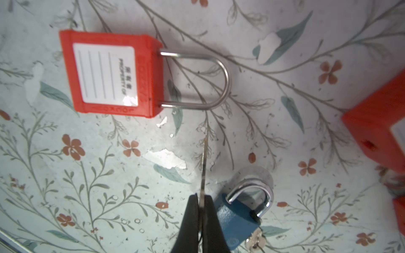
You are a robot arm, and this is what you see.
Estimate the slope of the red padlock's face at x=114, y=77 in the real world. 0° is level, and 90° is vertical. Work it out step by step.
Normal (right, down, forward): (-0.03, 0.37, -0.93)
Up: (-0.03, 0.34, -0.94)
Result: 2 degrees
